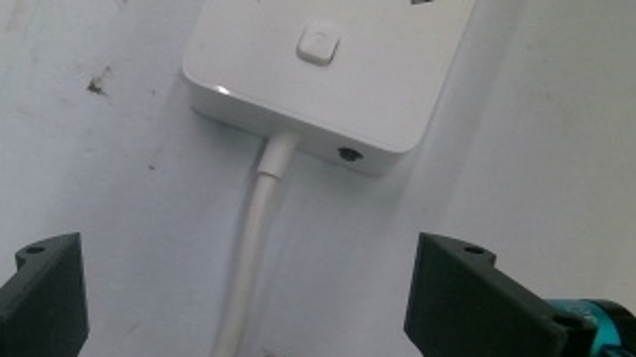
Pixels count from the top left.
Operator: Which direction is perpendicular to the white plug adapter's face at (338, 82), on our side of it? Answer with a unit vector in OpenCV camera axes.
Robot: x=0.13, y=-0.26, z=-0.96
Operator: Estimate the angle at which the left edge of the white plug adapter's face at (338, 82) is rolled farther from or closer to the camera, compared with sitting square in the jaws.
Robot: 5° farther.
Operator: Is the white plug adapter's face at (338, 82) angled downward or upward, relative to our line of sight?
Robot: Up.
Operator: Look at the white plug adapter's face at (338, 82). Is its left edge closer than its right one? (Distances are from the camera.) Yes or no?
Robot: Yes.
